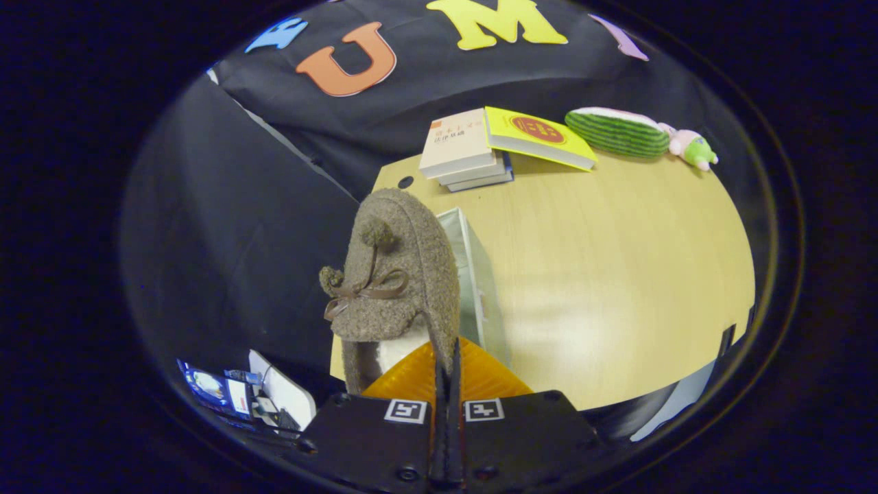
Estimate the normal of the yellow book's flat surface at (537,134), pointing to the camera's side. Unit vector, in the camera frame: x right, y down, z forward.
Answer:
(0.05, -0.44, -0.90)
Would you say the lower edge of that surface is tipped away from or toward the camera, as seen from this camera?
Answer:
toward
